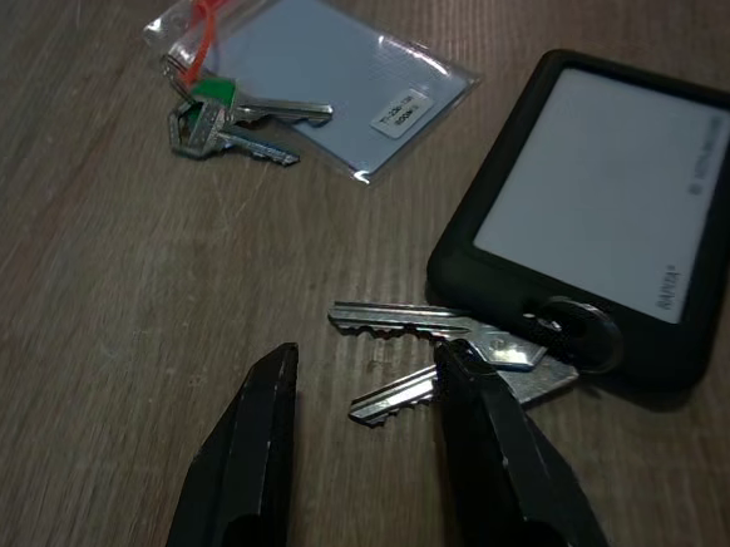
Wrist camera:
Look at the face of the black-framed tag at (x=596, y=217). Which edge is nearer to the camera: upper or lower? the lower edge
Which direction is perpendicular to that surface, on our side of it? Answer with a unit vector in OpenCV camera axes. [-0.04, -0.53, -0.84]
